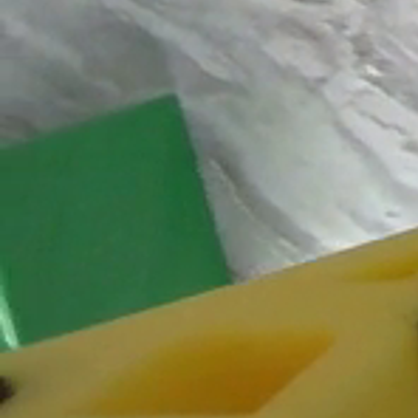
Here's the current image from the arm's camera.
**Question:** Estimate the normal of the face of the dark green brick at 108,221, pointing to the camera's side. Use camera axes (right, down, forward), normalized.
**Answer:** x=0.84, y=-0.25, z=-0.48

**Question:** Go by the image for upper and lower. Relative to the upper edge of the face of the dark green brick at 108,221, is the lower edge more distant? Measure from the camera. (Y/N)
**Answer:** N

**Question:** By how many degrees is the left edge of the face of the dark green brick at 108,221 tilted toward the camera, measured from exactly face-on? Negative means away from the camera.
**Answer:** 57

